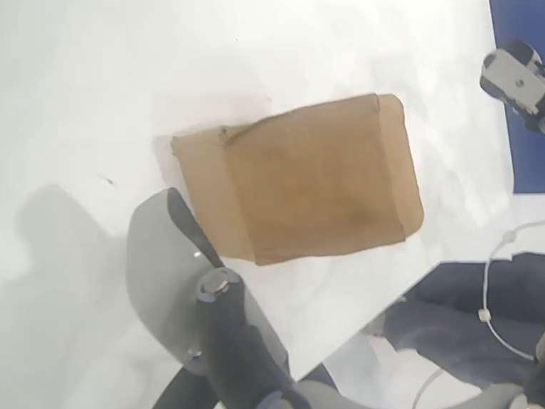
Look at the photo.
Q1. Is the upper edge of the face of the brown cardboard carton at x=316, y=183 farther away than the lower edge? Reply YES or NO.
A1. NO

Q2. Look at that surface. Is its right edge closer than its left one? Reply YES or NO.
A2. YES

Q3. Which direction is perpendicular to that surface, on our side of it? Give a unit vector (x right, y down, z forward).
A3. x=-0.28, y=0.28, z=-0.92

